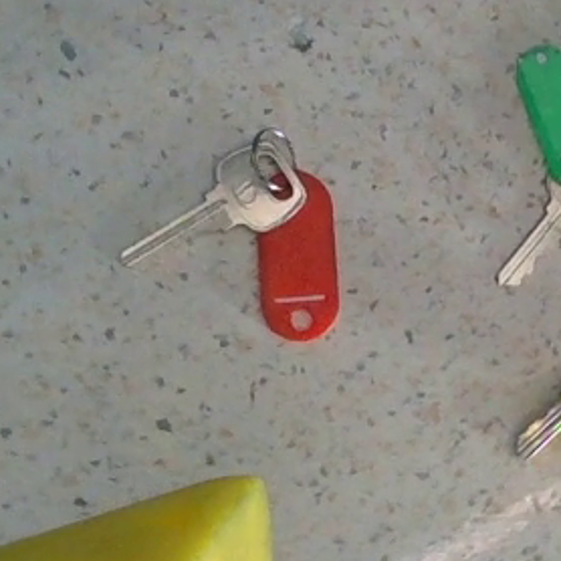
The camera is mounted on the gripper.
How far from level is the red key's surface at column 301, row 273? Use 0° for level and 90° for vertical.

1 degree.

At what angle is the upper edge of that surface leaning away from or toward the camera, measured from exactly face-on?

2 degrees away from the camera.

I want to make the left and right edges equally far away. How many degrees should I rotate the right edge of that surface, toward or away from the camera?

Turn it 7 degrees toward the camera.

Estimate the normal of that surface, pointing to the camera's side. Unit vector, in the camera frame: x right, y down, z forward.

x=0.10, y=-0.02, z=-0.99

